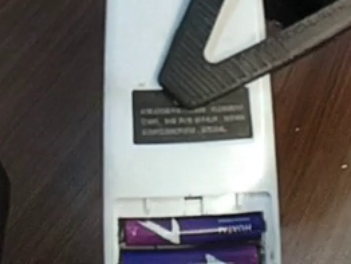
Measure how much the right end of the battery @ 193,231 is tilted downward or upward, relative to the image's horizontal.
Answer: 4° upward
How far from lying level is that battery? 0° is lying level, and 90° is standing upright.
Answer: 9°
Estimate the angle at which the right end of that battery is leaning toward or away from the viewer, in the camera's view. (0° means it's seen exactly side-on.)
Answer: 7° away from the viewer
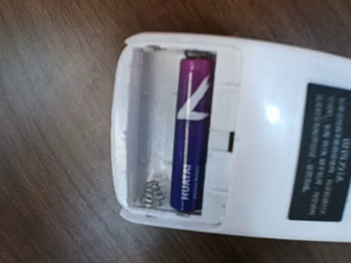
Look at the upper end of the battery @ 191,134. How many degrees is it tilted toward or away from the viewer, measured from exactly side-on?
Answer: 9° toward the viewer
